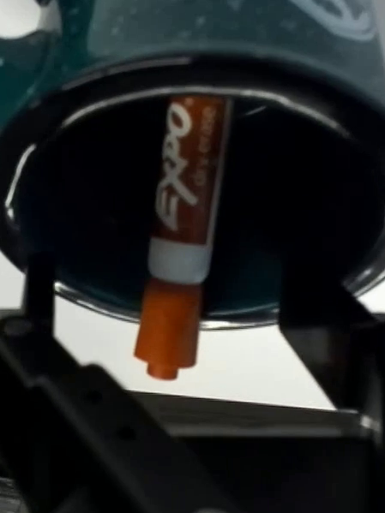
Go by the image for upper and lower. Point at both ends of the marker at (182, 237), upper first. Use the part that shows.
(201, 94) and (163, 380)
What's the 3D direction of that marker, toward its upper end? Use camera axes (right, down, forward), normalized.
(0.13, -0.96, -0.23)
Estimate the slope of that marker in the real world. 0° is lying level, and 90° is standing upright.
43°.
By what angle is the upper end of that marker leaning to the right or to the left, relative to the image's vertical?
To the right by 7°.
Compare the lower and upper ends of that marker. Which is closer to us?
The upper end.
